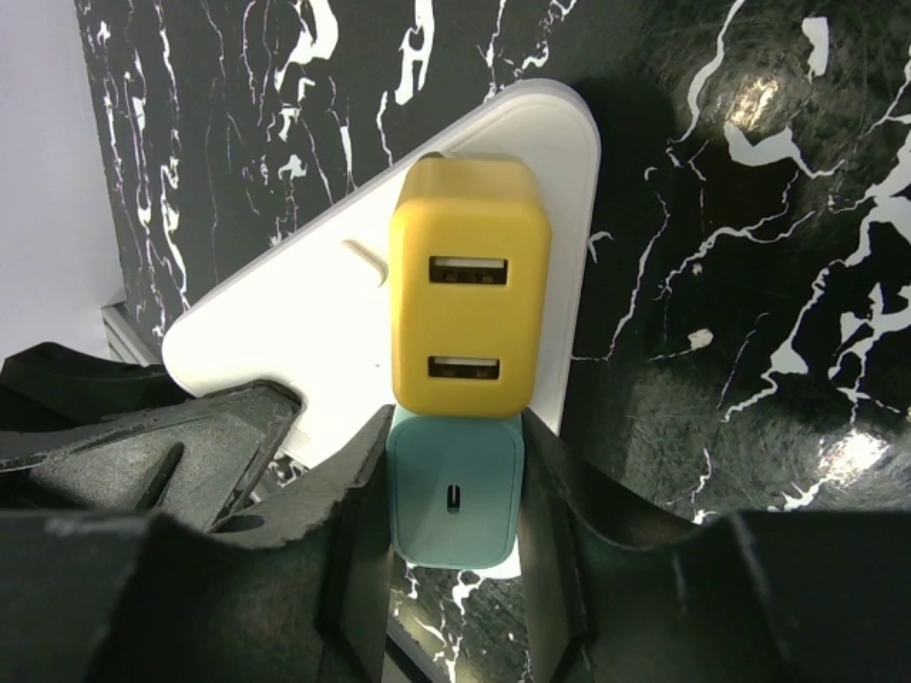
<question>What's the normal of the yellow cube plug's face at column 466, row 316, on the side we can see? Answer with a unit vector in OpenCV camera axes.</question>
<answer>x=-0.06, y=0.44, z=-0.90</answer>
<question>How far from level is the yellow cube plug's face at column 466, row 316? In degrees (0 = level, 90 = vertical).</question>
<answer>38°</answer>
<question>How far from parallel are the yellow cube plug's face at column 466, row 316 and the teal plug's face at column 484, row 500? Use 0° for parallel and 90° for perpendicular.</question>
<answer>5°</answer>
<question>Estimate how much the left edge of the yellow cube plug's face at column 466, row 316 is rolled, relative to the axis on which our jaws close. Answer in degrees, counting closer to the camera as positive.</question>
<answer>-3</answer>
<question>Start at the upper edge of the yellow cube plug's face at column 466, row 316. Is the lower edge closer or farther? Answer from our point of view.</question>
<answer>farther</answer>
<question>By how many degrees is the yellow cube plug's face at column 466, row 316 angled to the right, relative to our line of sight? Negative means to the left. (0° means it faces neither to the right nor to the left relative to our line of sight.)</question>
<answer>-3</answer>
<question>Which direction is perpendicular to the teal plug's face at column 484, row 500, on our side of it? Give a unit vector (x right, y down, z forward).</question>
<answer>x=-0.03, y=0.37, z=-0.93</answer>
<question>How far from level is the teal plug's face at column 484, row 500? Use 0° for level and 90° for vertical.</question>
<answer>41°</answer>
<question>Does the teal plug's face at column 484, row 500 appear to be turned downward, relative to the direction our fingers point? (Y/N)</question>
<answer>N</answer>
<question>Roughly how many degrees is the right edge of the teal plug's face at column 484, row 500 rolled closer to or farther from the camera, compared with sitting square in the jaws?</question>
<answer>closer by 1°</answer>
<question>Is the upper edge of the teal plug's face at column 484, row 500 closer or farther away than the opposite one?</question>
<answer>closer</answer>
